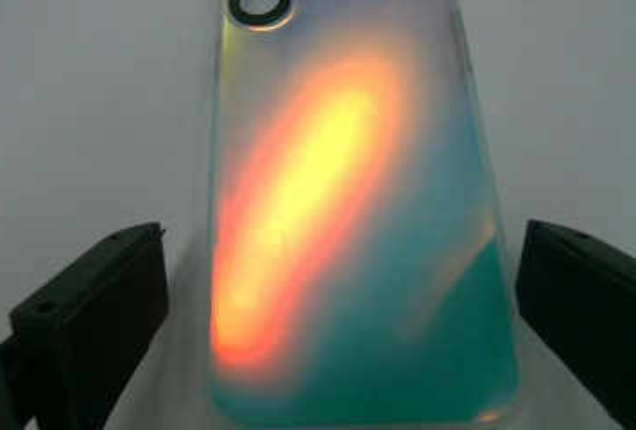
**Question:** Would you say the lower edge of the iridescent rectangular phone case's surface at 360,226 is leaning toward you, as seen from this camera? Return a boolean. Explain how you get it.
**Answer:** Normal (right, down, forward): (0.02, -0.26, -0.97)
Result: True

